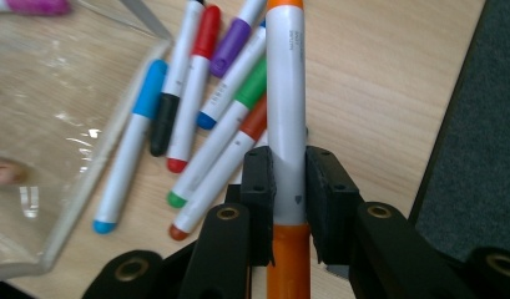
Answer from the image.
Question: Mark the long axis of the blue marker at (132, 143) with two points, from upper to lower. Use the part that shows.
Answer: (161, 60) and (101, 233)

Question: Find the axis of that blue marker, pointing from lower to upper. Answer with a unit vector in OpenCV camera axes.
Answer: [0.29, -0.95, 0.09]

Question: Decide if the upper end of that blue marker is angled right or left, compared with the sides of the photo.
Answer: Right

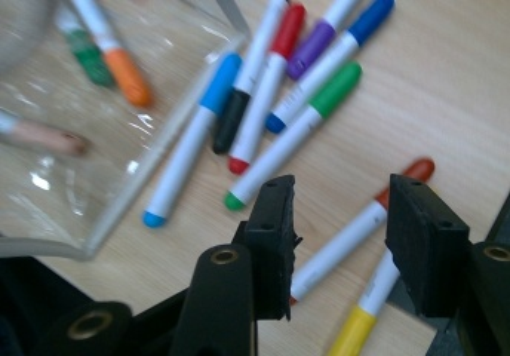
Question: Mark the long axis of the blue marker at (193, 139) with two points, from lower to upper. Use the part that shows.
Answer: (149, 226) and (237, 54)

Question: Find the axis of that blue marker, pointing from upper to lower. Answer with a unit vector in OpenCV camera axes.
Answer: [-0.43, 0.90, -0.03]

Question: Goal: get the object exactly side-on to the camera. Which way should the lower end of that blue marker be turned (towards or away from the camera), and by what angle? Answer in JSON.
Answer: {"turn": "away", "degrees": 3}

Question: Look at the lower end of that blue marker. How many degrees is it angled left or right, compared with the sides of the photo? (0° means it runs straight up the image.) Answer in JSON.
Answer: {"direction": "left", "degrees": 27}

